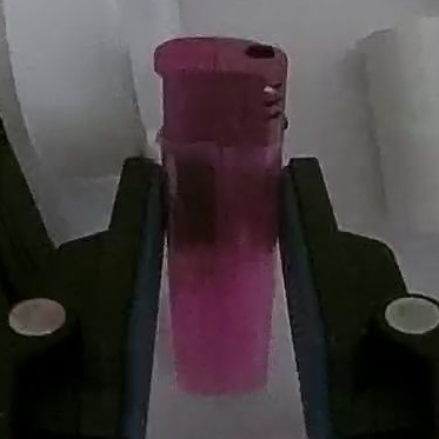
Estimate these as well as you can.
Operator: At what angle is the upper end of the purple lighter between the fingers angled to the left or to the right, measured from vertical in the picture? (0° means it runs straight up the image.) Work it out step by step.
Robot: Ends: upper (225, 37); lower (221, 394)
Result: To the right by 1°.
